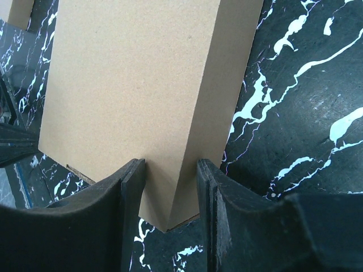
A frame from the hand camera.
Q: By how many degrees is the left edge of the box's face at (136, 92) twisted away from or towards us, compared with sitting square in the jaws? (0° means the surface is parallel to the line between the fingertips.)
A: away by 35°
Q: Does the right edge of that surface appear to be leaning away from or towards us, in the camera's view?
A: towards
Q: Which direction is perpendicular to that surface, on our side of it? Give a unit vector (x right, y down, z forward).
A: x=-0.55, y=-0.02, z=-0.83
